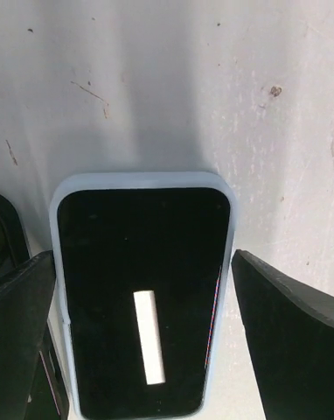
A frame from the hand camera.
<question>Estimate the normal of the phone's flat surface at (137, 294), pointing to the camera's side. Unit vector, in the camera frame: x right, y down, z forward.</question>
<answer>(0.13, 0.43, -0.89)</answer>
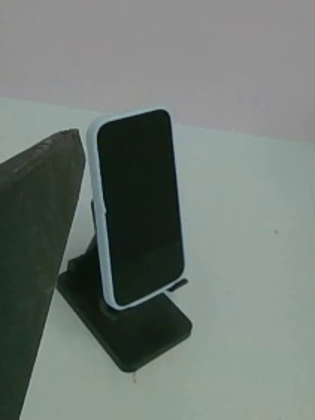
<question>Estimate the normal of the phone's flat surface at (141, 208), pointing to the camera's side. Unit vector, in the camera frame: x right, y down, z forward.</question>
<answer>(0.59, 0.21, -0.78)</answer>
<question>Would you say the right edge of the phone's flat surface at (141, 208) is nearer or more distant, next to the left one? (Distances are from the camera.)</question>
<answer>more distant</answer>
